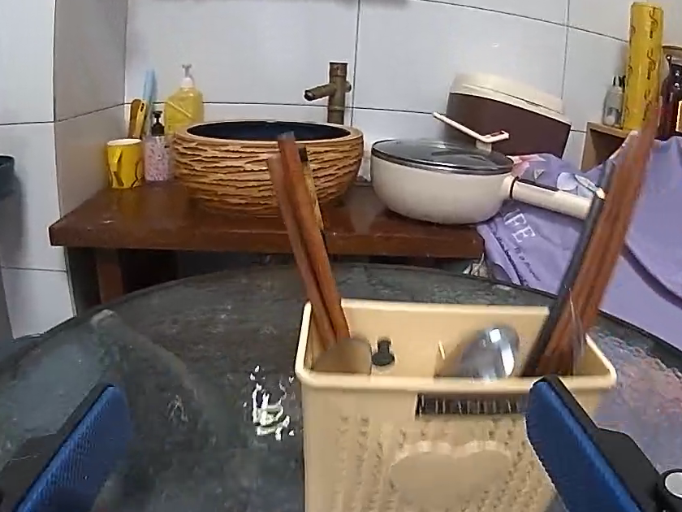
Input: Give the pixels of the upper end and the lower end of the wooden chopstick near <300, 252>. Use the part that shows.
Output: <270, 155> and <330, 348>
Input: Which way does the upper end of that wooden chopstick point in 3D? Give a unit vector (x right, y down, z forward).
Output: [-0.28, -0.95, -0.16]
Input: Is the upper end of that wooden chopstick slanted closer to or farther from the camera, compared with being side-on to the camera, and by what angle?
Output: Closer by 8°
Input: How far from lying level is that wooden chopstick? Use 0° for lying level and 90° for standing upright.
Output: 67°
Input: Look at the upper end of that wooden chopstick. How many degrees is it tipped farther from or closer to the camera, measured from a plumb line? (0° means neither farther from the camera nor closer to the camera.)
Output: Farther by 13°
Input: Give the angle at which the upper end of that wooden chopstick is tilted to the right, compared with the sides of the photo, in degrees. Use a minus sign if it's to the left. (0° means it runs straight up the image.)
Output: -17
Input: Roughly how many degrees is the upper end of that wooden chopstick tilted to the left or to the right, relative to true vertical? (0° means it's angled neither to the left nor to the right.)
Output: Left by 20°
